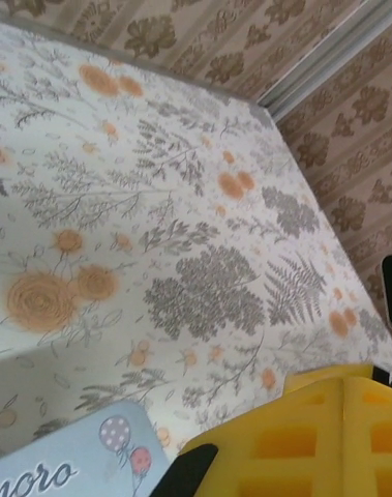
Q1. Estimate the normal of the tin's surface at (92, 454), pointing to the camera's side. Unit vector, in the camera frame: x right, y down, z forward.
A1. [0.59, -0.47, -0.66]

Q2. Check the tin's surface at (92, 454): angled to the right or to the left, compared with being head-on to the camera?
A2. right

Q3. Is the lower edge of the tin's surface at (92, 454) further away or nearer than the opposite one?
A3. nearer

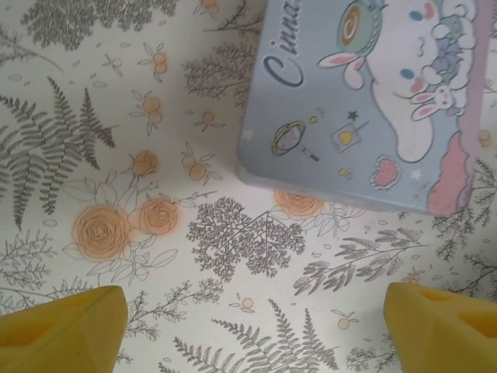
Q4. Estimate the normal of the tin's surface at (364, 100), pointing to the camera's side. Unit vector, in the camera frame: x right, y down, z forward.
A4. [0.08, -0.09, -0.99]

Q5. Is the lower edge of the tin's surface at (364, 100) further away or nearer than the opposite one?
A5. nearer

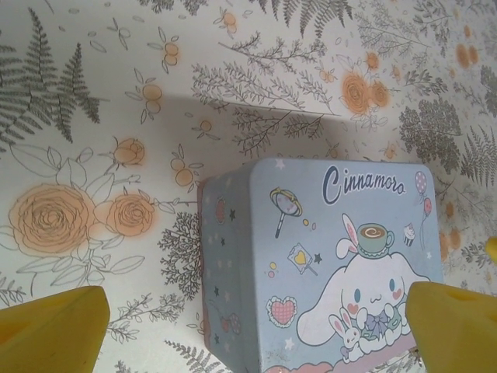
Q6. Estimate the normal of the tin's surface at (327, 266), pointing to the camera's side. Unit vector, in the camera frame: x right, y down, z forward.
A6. [0.52, -0.09, -0.85]

